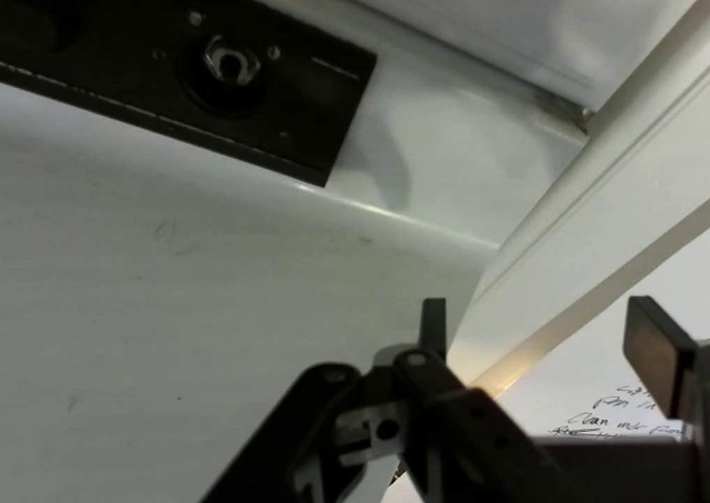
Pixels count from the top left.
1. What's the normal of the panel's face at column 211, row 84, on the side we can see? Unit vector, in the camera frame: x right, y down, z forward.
x=-0.02, y=0.67, z=-0.74
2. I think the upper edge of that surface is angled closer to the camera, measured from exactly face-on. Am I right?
Yes.
